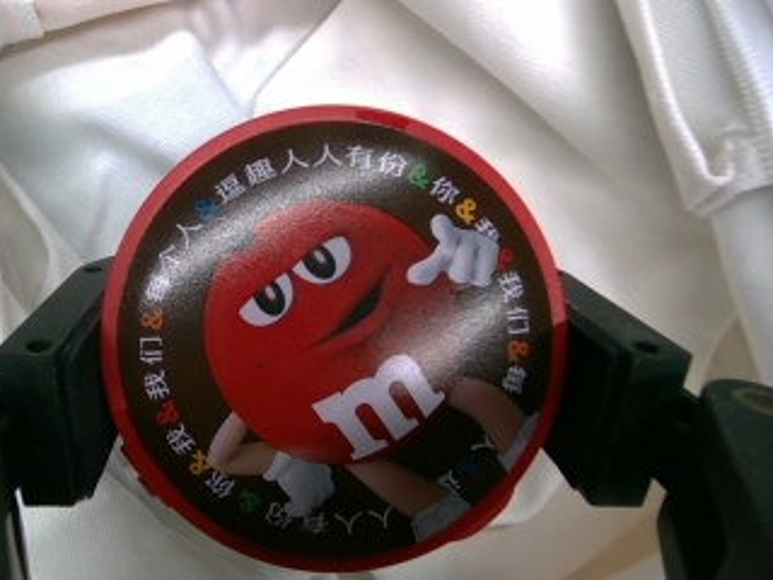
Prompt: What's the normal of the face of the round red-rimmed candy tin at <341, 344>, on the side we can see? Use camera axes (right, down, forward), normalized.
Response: x=0.20, y=0.02, z=-0.98

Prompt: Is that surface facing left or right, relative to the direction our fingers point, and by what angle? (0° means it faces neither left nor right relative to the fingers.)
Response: 0°

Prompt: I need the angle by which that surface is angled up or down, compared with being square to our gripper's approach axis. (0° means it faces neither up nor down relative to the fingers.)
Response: up by 17°

